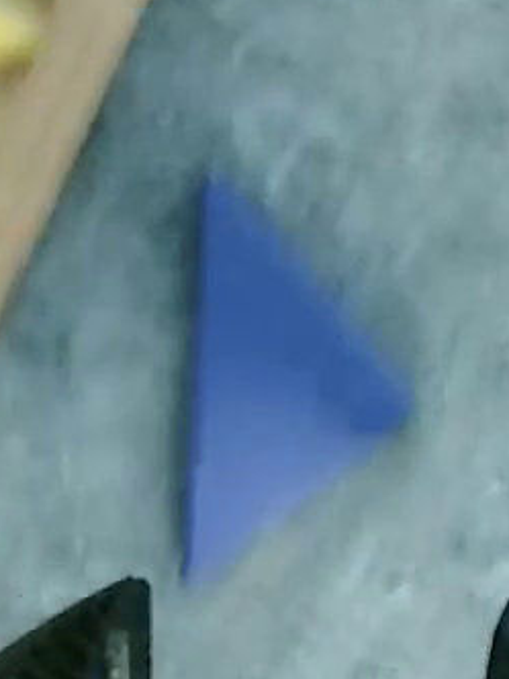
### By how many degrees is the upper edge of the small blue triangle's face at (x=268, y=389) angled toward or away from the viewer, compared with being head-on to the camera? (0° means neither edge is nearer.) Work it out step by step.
Normal (right, down, forward): x=0.03, y=0.18, z=-0.98
Result: toward by 14 degrees

